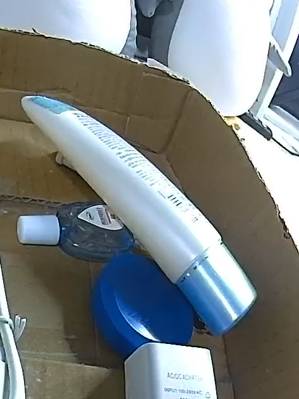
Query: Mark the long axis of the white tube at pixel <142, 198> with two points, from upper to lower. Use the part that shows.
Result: <28, 91> and <234, 325>
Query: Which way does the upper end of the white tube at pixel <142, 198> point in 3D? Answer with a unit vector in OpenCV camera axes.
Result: [-0.66, -0.70, 0.26]
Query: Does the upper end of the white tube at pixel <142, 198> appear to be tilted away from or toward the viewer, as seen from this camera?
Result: away
